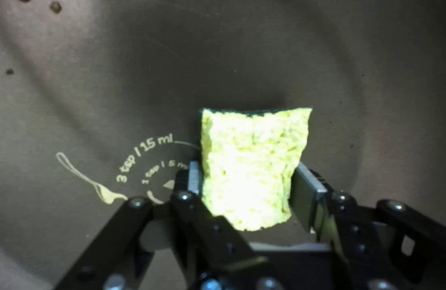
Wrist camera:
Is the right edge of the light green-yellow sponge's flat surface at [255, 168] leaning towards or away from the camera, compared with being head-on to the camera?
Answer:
Away.
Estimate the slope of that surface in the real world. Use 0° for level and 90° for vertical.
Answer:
8 degrees.
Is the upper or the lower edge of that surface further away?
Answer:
Lower.
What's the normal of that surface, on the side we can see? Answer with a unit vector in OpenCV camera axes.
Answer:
(0.21, 0.32, -0.93)
